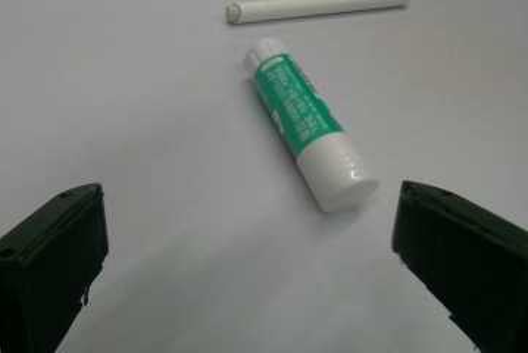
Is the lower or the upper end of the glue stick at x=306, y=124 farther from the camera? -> the upper end
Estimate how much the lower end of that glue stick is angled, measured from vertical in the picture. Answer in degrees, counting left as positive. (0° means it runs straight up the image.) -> -31
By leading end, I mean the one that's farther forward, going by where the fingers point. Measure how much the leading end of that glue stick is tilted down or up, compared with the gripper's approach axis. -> up by 42°
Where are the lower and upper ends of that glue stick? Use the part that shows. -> x=355, y=205 and x=258, y=43
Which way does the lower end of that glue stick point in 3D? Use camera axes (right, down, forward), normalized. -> (0.37, 0.82, -0.44)
